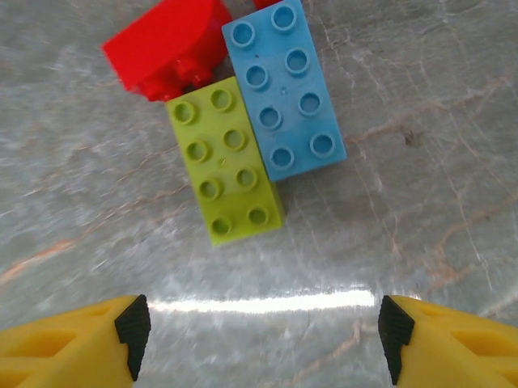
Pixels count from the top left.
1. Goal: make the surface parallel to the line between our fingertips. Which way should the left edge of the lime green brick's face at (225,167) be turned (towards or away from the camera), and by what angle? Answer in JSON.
{"turn": "towards", "degrees": 8}
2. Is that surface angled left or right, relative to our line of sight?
Left
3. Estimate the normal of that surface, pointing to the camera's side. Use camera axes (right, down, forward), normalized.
(-0.16, 0.15, -0.98)
